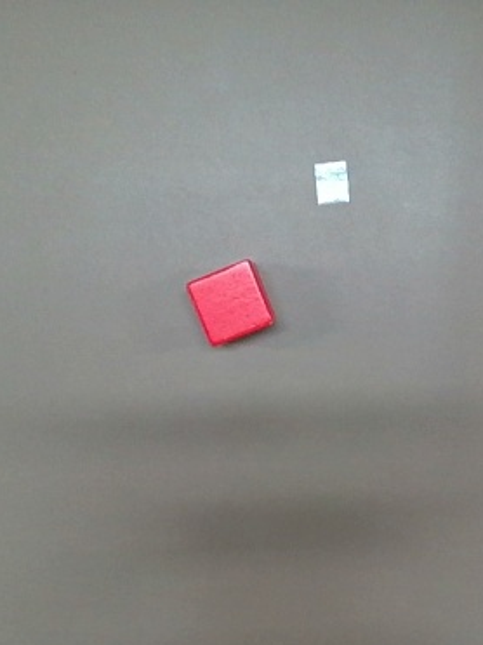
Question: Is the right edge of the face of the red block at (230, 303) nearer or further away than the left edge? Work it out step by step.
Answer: Normal (right, down, forward): [-0.12, 0.03, -0.99]
Result: nearer

